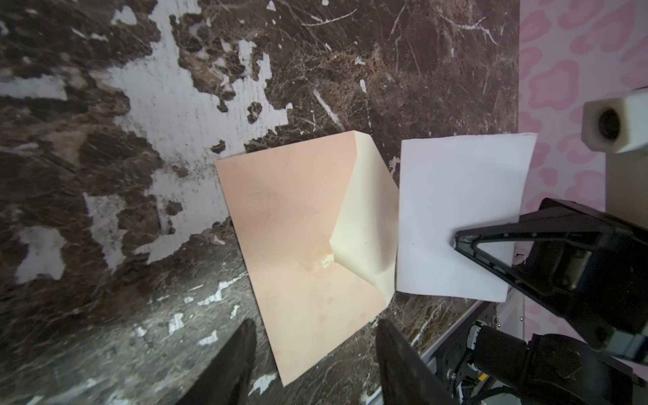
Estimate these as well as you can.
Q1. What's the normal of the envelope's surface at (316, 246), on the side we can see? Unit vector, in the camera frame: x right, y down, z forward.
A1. [0.61, 0.07, -0.79]

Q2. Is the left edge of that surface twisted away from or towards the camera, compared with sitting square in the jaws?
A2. Towards the camera.

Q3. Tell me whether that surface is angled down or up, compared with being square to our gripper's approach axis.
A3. Up.

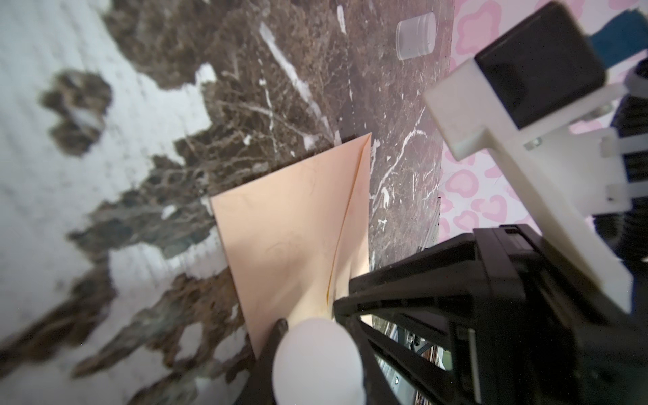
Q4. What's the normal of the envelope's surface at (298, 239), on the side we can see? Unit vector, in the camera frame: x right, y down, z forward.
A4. [0.83, 0.12, -0.54]

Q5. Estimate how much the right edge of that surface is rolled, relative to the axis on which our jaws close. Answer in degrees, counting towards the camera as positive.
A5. -54

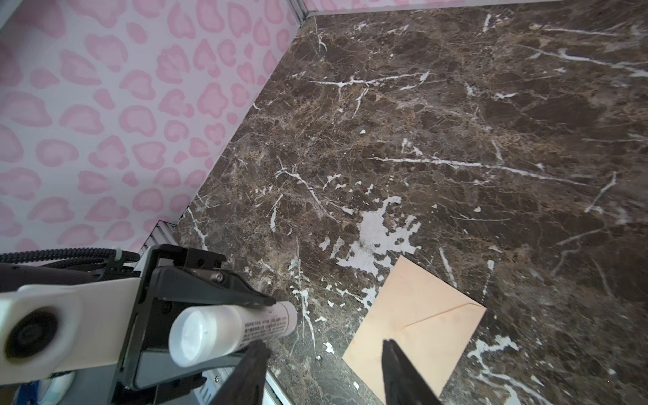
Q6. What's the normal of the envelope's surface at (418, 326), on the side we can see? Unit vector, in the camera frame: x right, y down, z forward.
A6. [-0.44, -0.35, -0.83]

